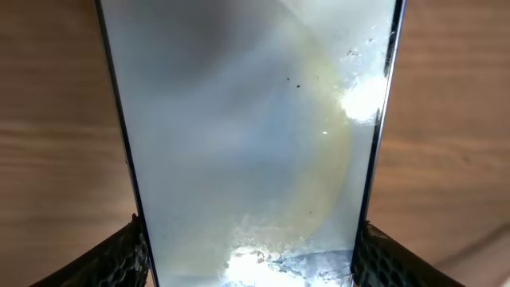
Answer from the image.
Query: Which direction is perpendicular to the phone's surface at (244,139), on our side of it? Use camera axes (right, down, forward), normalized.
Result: [0.01, 0.33, -0.94]
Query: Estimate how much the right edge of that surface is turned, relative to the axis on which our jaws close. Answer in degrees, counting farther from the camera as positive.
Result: 1
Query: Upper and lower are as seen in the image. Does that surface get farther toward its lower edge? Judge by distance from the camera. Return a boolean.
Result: True
